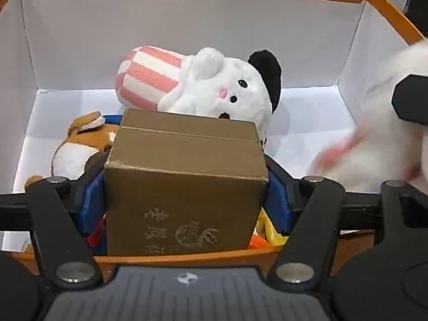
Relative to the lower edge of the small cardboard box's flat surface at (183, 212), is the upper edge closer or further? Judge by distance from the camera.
Closer.
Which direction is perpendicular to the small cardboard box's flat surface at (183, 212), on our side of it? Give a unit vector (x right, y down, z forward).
x=0.07, y=0.54, z=-0.84
